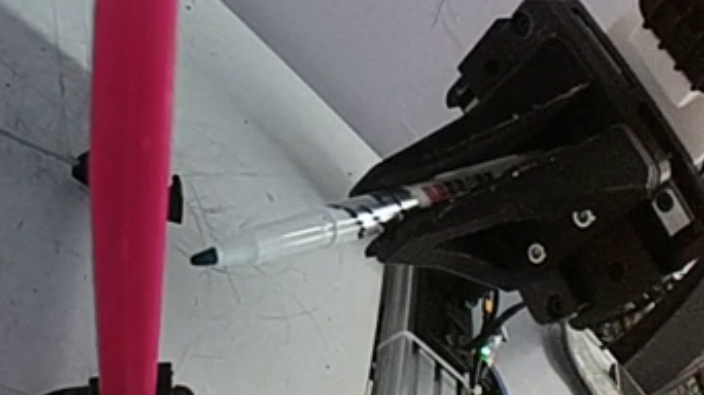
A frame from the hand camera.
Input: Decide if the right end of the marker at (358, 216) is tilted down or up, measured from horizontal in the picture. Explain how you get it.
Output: Ends: right (522, 160); left (192, 264)
Result: Up.
